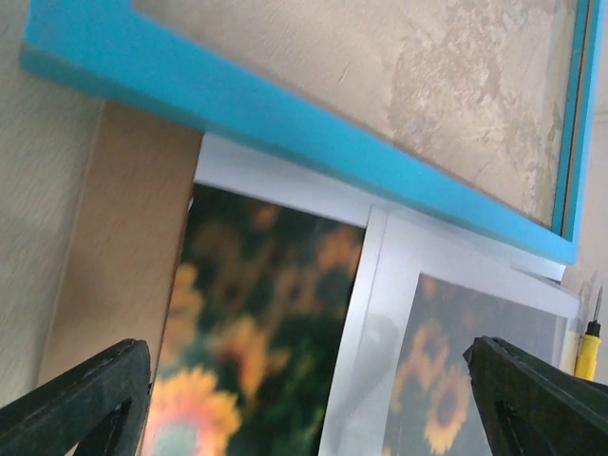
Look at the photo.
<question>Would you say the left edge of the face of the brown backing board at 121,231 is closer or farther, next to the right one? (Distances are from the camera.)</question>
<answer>Closer</answer>
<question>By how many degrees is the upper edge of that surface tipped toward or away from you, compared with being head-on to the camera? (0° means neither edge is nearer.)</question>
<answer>Toward me by 4 deg</answer>
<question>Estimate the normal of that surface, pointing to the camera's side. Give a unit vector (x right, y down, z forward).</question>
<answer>(0.63, 0.05, -0.78)</answer>
